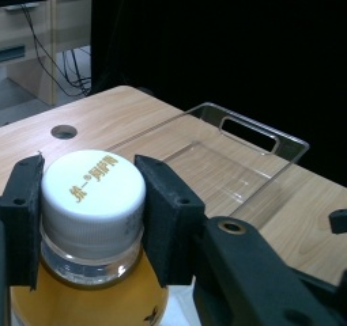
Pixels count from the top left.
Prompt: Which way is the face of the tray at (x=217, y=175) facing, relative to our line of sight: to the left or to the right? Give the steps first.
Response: Normal (right, down, forward): [0.22, -0.77, -0.59]
Result: to the right

